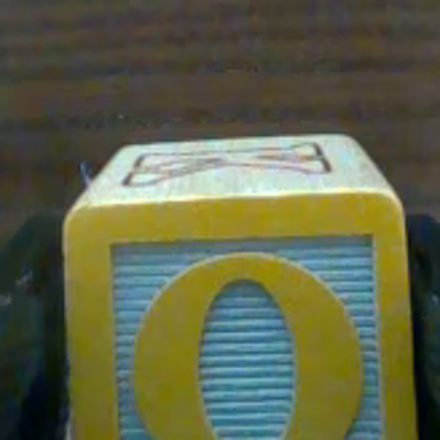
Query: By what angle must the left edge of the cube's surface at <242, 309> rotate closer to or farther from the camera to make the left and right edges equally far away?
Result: 0°
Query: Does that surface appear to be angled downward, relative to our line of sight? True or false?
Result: True
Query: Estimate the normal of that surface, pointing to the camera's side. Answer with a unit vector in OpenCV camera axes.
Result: x=-0.03, y=0.25, z=-0.97
